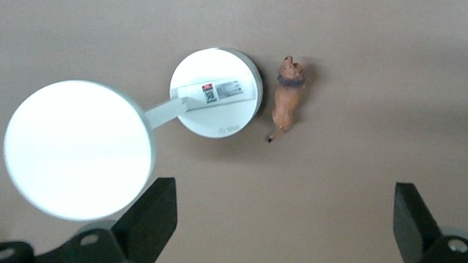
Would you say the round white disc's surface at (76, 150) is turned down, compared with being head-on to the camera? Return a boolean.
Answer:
True
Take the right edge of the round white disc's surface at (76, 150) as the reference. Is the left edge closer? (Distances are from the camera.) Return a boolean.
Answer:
False
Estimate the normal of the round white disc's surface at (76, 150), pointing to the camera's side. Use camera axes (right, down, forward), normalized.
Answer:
x=-0.14, y=0.29, z=-0.95
